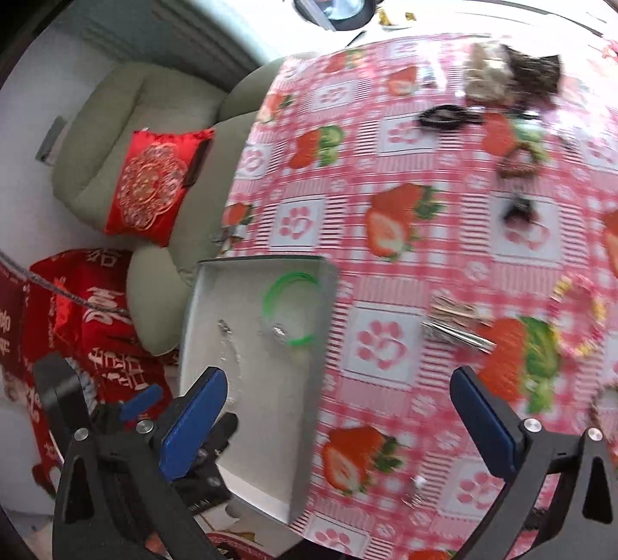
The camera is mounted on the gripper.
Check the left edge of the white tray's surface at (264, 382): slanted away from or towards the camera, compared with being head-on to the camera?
Away from the camera.
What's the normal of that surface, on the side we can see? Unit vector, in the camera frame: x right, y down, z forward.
[-0.52, -0.24, -0.82]
